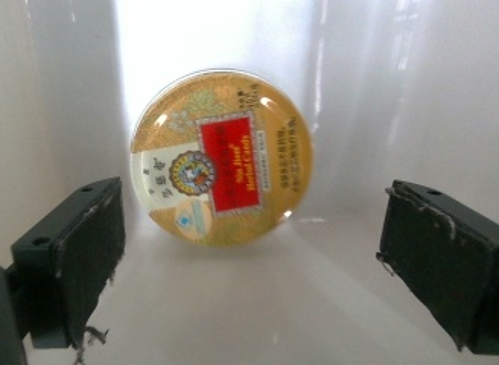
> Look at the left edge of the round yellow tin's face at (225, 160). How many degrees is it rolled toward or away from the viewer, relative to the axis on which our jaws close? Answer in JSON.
{"direction": "toward", "degrees": 4}
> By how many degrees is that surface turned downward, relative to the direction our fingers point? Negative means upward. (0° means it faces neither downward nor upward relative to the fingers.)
2
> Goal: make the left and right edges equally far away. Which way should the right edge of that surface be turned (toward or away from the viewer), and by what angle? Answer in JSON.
{"turn": "toward", "degrees": 5}
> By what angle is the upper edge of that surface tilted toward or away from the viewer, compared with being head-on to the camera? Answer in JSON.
{"direction": "toward", "degrees": 16}
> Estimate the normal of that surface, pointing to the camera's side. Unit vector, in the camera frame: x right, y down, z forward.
[0.15, 0.34, -0.93]
